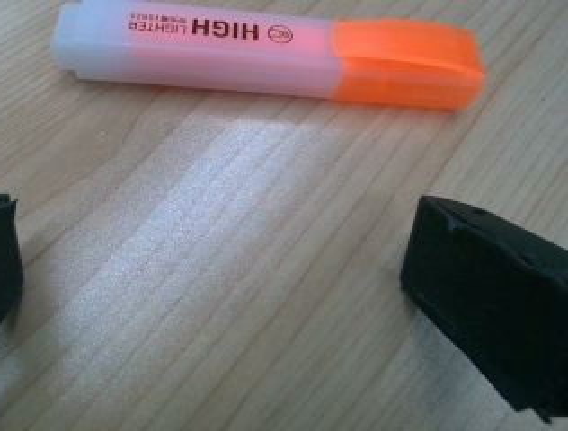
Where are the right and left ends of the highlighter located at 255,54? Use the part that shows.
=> 487,71 and 52,41
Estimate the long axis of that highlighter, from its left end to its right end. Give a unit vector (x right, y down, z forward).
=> x=0.97, y=0.07, z=0.24
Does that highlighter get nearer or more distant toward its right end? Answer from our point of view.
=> more distant
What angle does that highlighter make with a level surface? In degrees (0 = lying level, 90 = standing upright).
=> 0 degrees
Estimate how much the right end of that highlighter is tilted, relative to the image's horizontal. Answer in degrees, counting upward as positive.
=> -4
